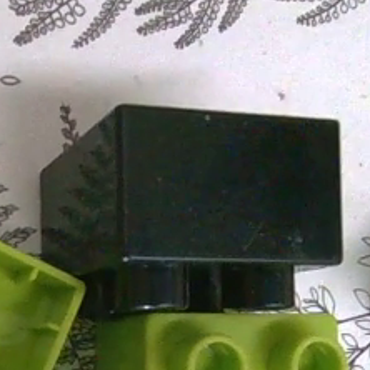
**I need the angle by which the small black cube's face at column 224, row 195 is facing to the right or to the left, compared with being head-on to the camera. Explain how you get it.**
Normal (right, down, forward): x=0.47, y=-0.14, z=-0.87
Result: 32° right.

